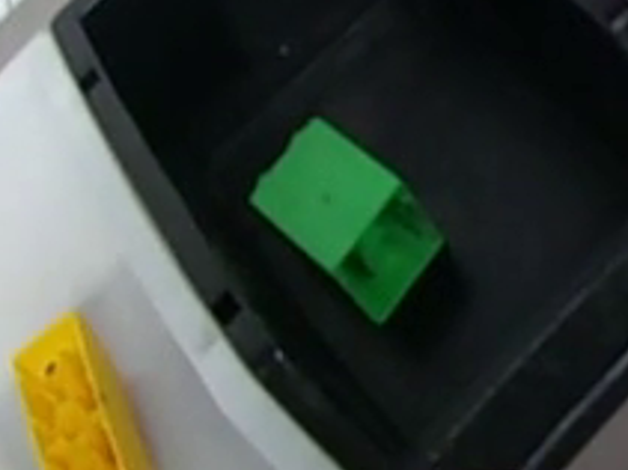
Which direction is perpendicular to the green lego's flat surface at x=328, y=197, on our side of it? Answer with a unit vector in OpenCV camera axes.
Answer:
(-0.44, -0.46, -0.77)
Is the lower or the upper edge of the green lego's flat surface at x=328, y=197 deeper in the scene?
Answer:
Upper
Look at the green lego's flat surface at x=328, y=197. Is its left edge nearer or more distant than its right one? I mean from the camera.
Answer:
More distant
